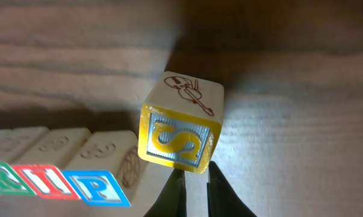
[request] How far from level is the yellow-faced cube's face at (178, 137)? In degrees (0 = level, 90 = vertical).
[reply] 9 deg
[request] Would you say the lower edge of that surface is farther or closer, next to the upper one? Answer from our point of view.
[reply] Farther
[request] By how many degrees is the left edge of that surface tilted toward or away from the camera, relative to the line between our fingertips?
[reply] 6 deg away from the camera
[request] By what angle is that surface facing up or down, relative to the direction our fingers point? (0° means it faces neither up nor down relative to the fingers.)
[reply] 1 deg up
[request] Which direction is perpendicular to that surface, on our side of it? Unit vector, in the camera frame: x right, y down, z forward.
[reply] [-0.16, 0.40, -0.90]
